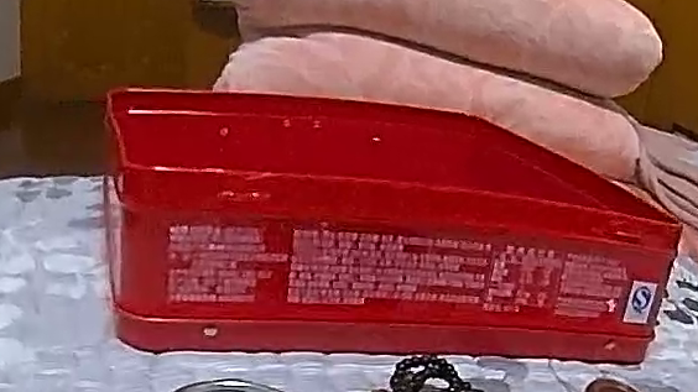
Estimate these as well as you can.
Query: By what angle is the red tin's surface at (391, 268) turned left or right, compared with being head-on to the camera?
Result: 22° right
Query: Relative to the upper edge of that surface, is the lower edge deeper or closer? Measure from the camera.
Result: deeper
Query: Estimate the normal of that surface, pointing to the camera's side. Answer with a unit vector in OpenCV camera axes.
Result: x=0.30, y=0.26, z=-0.92
